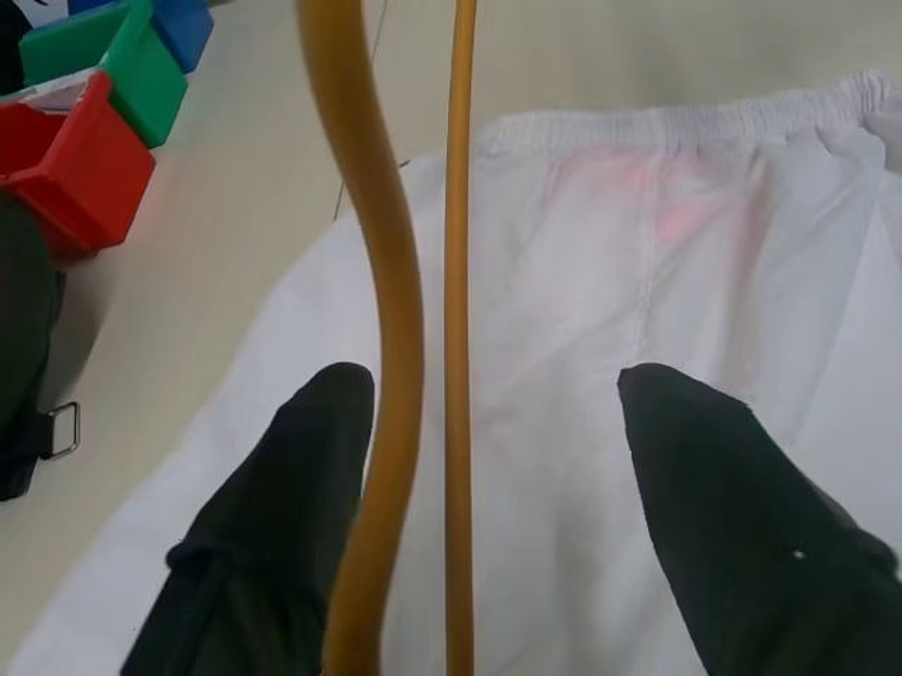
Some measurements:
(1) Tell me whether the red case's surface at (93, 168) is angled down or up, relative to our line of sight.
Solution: Up.
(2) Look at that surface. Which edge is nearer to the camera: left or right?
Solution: Left.
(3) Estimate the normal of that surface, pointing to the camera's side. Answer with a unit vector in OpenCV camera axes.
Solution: x=0.99, y=-0.11, z=-0.10
